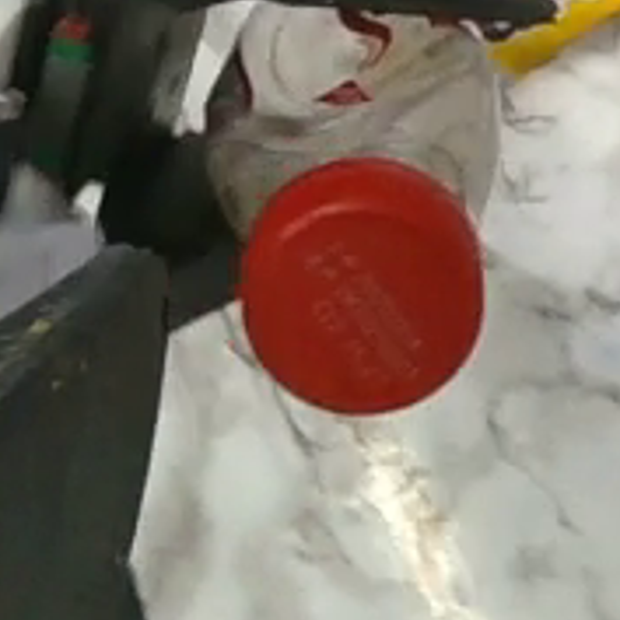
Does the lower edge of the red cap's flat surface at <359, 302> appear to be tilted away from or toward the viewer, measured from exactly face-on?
Away.
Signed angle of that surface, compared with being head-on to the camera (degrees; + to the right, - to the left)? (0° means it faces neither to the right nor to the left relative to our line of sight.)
4
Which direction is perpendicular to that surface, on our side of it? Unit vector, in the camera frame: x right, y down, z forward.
(0.03, 0.40, -0.92)
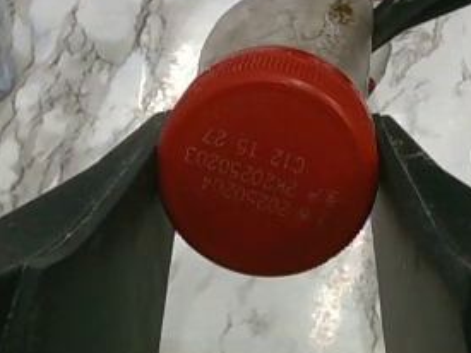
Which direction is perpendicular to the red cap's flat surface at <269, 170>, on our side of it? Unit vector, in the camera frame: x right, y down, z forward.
(-0.15, 0.38, -0.91)
